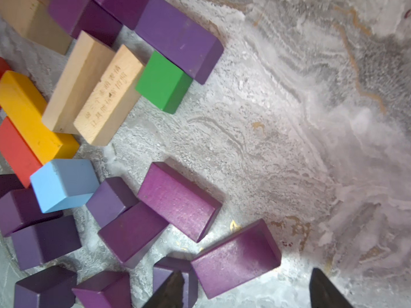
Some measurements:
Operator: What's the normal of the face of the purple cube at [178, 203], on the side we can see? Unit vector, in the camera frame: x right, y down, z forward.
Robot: [-0.40, -0.02, -0.92]
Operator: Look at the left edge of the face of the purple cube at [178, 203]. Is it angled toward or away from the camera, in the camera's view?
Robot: away
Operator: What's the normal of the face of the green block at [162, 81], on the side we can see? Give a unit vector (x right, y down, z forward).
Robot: [-0.40, -0.02, -0.92]
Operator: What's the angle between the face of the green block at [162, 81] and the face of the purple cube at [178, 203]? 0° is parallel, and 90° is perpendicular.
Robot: 0°
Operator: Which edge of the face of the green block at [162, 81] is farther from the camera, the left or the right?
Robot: left
